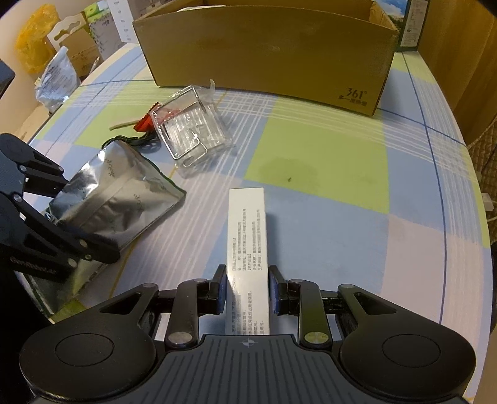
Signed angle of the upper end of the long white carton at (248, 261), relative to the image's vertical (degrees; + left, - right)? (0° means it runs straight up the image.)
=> 1
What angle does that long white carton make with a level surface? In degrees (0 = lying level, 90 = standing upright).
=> 1°
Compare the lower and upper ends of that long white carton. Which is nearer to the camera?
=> lower
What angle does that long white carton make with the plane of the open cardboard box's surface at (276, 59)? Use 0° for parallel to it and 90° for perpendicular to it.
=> 70°
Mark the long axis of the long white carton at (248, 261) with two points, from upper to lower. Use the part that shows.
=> (246, 187) and (250, 335)
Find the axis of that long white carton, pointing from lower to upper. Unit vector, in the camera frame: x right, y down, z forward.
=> x=-0.02, y=-0.87, z=0.48
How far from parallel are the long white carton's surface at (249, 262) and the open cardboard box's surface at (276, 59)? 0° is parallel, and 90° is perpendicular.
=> 88°
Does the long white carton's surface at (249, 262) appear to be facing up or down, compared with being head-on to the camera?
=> up
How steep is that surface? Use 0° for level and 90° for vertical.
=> 2°
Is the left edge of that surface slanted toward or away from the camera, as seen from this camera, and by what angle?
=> 2° away
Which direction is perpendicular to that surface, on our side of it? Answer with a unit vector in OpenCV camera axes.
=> x=-0.04, y=-0.49, z=-0.87
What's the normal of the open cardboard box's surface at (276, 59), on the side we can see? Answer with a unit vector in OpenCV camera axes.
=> x=-0.31, y=0.86, z=-0.41
